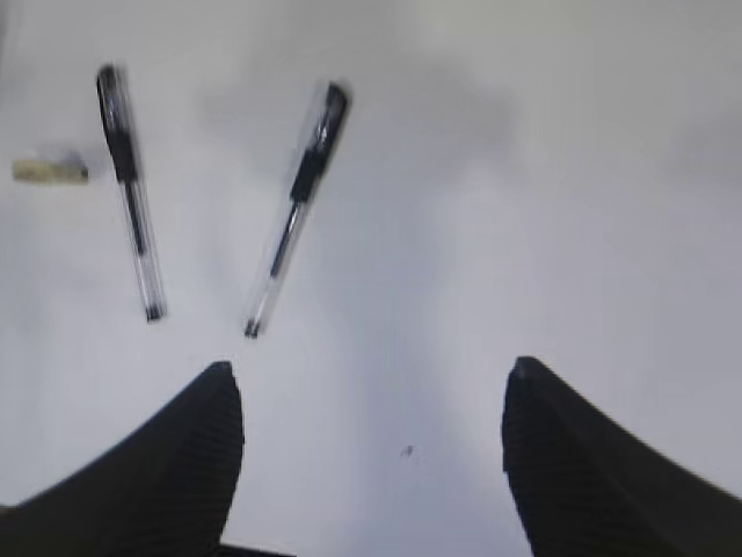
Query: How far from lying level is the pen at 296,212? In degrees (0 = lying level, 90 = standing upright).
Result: 5°
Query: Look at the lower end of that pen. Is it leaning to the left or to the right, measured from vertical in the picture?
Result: Left
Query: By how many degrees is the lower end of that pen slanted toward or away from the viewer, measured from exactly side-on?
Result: 10° away
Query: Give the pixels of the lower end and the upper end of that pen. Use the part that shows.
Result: 250,337 and 341,85
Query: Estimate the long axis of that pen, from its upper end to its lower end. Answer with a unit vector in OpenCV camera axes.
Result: [-0.36, 0.91, 0.22]
